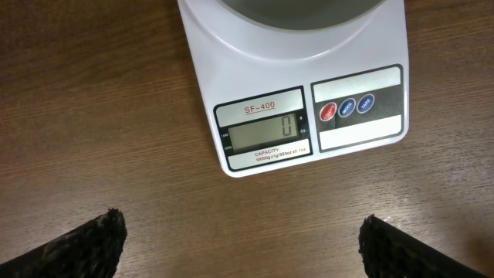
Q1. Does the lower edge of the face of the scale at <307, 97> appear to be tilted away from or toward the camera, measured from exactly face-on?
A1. away from the camera

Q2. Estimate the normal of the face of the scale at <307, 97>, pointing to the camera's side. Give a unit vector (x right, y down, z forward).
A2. x=0.03, y=0.32, z=-0.95

